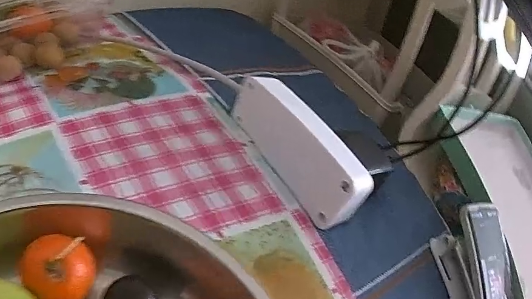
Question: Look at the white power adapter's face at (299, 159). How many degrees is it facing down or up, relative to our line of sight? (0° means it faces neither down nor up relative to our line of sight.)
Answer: 8 deg down

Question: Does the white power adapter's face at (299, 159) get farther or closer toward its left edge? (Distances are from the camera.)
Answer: farther

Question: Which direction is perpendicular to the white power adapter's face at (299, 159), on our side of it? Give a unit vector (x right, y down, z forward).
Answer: [-0.66, 0.11, -0.74]

